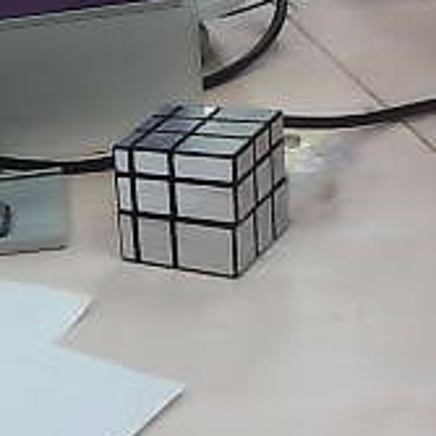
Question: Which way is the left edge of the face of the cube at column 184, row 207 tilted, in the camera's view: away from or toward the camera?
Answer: away from the camera

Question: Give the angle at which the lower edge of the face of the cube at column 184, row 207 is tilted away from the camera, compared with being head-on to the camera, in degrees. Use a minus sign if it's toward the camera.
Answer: 21

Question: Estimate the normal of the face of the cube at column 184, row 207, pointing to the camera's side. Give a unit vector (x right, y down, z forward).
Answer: [-0.47, 0.32, -0.82]

